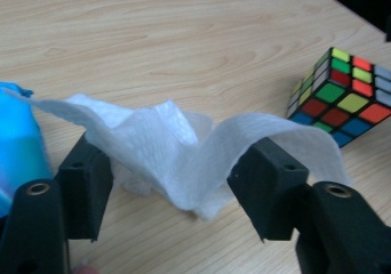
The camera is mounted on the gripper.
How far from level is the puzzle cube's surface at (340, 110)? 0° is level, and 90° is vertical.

86°.

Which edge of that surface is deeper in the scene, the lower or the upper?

Lower.

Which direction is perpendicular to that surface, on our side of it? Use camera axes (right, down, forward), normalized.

(-0.37, 0.62, -0.69)

